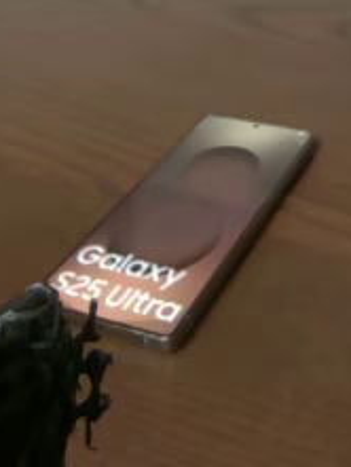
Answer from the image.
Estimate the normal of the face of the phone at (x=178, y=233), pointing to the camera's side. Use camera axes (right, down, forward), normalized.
[-0.17, -0.73, -0.66]

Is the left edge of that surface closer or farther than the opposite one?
farther

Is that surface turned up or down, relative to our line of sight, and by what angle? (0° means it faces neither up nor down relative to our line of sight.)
up by 48 degrees

